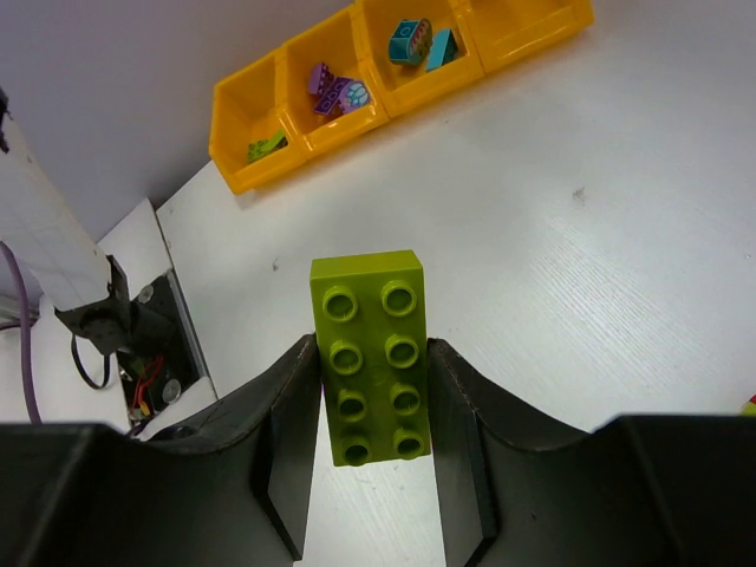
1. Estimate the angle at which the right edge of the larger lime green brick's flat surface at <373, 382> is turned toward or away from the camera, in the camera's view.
3 deg away from the camera
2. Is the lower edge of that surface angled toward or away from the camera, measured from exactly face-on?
away from the camera
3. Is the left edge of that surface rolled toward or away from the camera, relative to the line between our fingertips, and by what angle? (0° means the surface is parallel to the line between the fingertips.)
3 deg toward the camera
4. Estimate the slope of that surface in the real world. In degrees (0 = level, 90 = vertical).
53 deg
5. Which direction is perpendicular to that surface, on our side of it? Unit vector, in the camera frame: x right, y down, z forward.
x=0.05, y=0.33, z=-0.94
